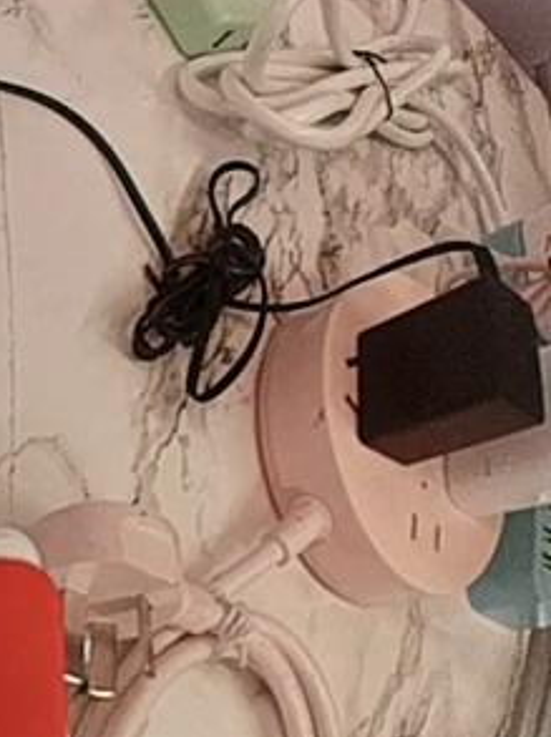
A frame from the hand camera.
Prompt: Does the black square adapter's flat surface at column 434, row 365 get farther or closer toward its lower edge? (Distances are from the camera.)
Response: Closer.

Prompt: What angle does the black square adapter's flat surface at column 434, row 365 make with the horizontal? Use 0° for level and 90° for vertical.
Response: 76°.

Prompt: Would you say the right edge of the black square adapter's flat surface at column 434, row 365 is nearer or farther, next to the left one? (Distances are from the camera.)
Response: Nearer.

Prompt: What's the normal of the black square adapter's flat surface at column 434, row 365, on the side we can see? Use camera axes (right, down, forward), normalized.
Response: [-0.52, -0.28, -0.81]

